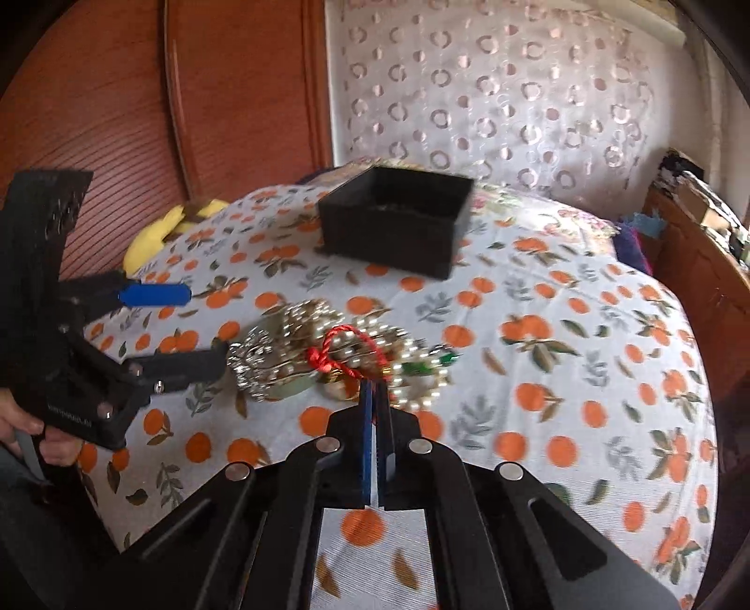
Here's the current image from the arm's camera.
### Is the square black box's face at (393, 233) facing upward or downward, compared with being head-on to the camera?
Downward.

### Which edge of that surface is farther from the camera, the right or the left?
The left edge.

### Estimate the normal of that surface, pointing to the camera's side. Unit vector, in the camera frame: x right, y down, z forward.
[-0.41, 0.64, -0.65]

